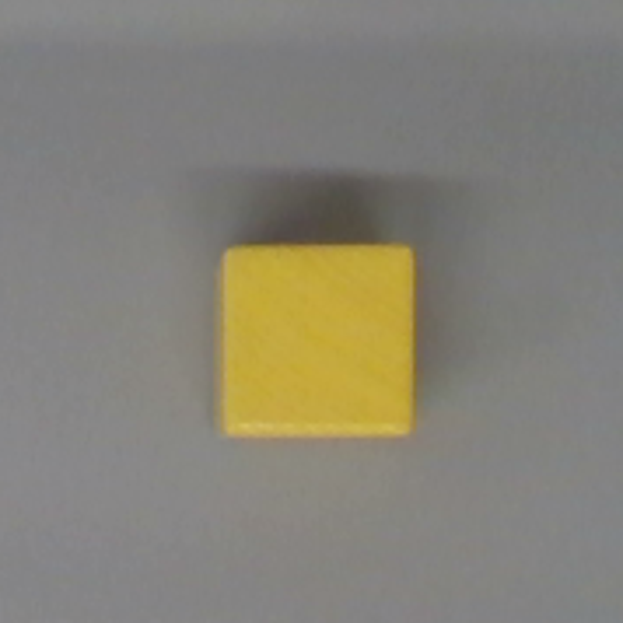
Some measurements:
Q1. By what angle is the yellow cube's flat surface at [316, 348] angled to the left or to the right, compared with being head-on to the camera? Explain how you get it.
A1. Normal (right, down, forward): [0.11, -0.07, -0.99]
Result: 6 deg right.

